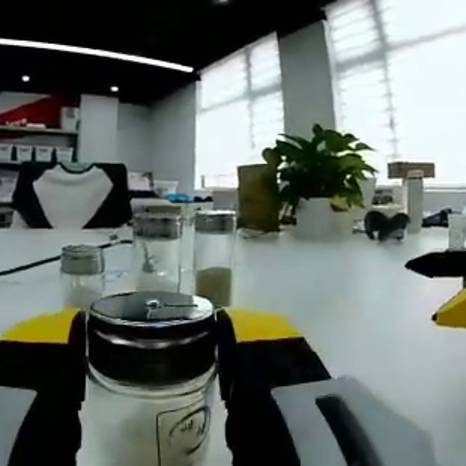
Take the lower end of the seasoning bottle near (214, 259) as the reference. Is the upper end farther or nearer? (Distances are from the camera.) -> nearer
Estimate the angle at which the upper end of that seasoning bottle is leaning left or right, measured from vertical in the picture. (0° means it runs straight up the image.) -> right by 1 degree
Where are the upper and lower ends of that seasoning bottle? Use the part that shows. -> (214, 211) and (213, 306)
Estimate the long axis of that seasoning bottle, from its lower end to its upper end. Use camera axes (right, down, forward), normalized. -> (0.00, -0.99, -0.16)
